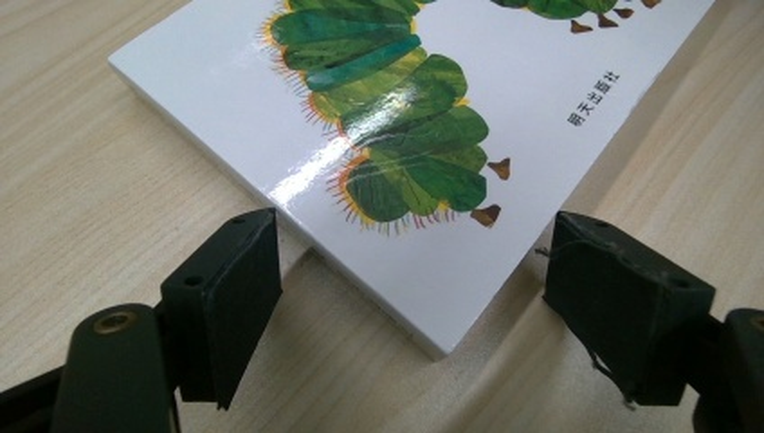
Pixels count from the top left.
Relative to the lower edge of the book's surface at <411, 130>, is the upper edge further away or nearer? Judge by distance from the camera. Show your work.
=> Normal (right, down, forward): (0.03, -0.37, -0.93)
Result: Further away.
